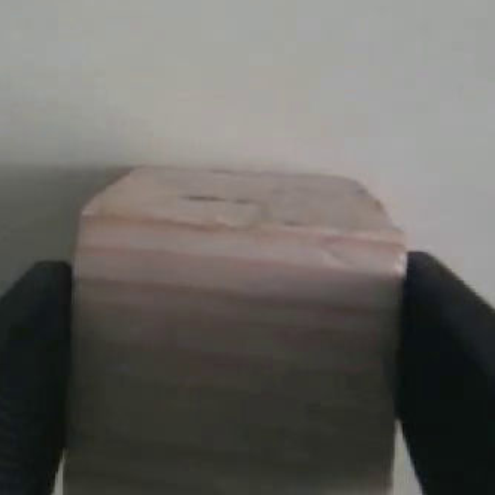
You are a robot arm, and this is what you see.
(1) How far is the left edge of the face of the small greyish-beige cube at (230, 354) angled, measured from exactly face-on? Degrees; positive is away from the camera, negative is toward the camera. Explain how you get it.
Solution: Normal (right, down, forward): (-0.03, 0.19, -0.98)
Result: 3
